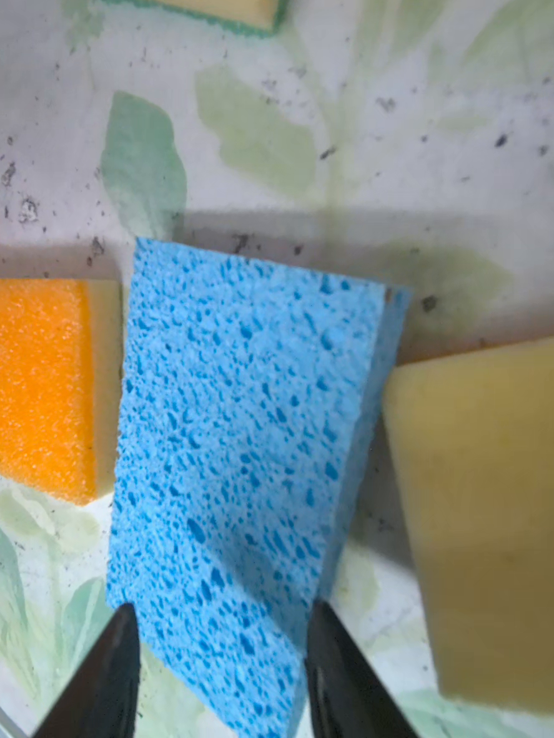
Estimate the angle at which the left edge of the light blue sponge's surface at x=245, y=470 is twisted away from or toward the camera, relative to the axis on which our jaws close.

40 deg away from the camera

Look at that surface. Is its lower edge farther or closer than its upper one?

farther

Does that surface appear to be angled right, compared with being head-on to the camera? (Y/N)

N

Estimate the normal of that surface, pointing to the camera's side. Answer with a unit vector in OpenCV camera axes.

(-0.53, 0.09, -0.84)

